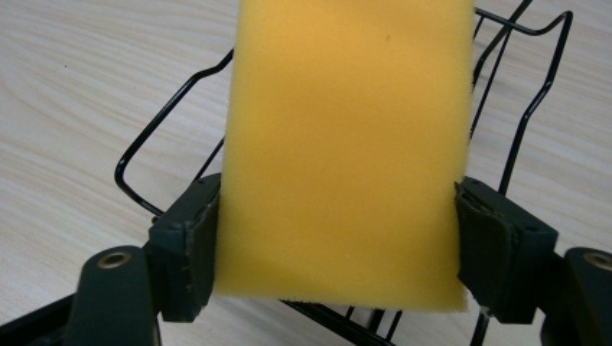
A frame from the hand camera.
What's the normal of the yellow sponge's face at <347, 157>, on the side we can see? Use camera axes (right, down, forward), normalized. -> [0.01, -0.04, -1.00]
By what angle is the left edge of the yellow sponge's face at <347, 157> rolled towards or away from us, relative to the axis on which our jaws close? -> 0°
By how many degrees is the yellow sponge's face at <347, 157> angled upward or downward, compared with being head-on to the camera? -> upward by 5°
